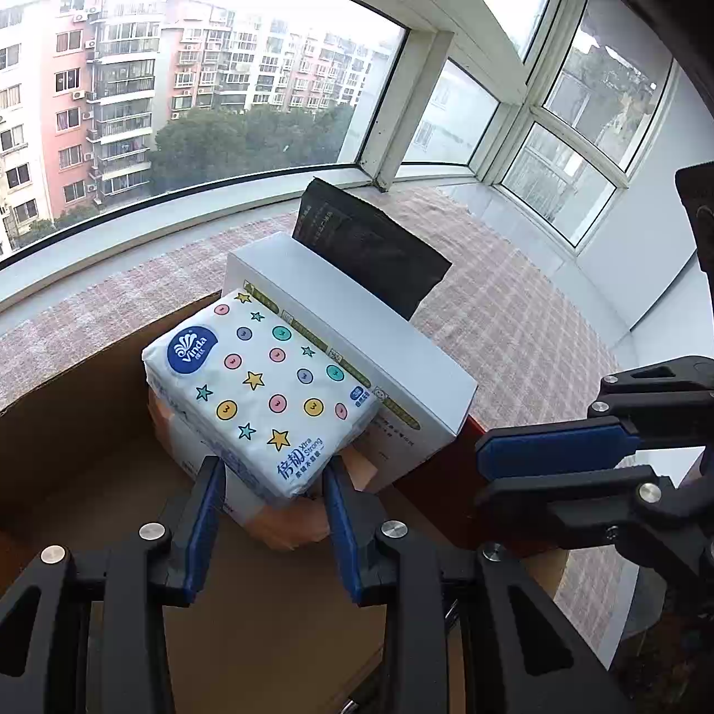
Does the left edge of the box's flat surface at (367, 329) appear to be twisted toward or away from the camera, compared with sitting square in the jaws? Toward the camera.
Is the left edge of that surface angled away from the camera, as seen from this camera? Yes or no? No.
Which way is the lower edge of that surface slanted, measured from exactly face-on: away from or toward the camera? Toward the camera.
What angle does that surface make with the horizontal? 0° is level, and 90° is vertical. 2°.
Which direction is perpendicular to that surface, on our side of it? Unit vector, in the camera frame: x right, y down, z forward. x=0.36, y=-0.61, z=-0.71
